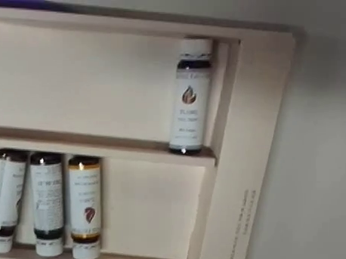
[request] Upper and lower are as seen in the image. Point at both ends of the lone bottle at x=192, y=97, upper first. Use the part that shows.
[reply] x=198, y=38 and x=186, y=153
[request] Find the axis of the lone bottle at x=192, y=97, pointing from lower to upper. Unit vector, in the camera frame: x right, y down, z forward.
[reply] (0.07, -1.00, -0.03)
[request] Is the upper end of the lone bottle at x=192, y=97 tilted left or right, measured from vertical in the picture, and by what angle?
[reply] 6° right
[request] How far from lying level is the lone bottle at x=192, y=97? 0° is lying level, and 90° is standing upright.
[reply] 4°
